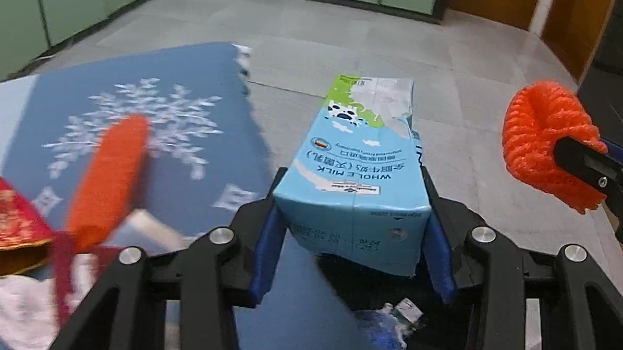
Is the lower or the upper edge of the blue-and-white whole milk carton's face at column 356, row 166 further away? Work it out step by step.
Normal (right, down, forward): x=-0.04, y=-0.81, z=-0.58
Result: the upper edge
